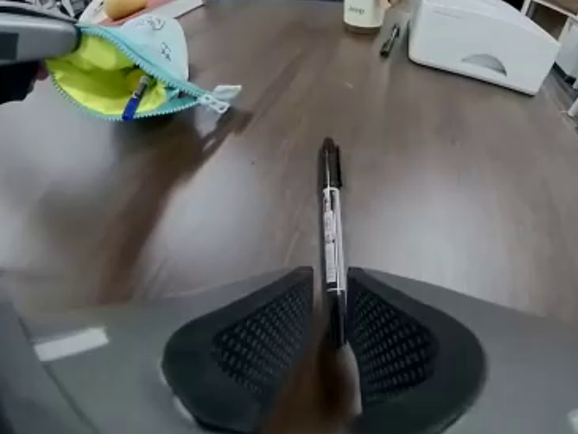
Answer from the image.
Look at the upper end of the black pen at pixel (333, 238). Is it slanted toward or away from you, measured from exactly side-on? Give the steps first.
Ends: upper (328, 138); lower (337, 347)
Axis, lower to upper (right, down, forward): [0.06, -0.91, 0.42]
Result: away

